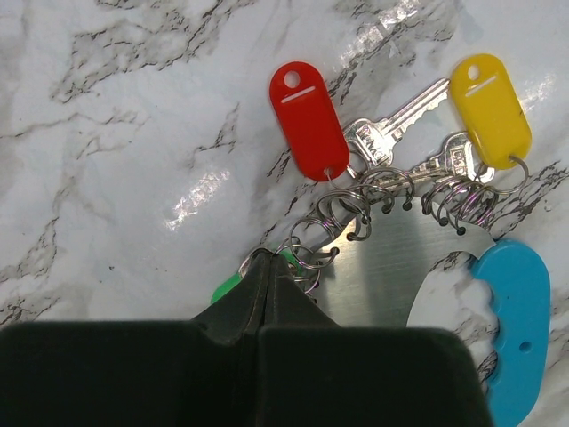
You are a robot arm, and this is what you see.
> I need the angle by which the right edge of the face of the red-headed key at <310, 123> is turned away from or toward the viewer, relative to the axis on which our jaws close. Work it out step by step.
Normal (right, down, forward): [-0.02, 0.28, -0.96]
Line between the fingertips: [1.00, 0.00, -0.01]
Result: 1° toward
